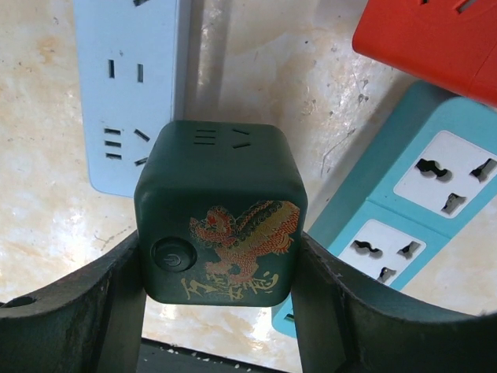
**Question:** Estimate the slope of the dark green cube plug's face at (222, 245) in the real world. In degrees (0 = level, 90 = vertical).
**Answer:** 7 deg

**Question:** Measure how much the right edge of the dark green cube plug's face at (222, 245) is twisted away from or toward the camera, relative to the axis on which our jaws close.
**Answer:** 0 deg

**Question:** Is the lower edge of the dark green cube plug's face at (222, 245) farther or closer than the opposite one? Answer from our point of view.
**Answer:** farther

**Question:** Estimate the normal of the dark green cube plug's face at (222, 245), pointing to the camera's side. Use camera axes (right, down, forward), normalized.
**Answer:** (0.05, 0.48, -0.88)

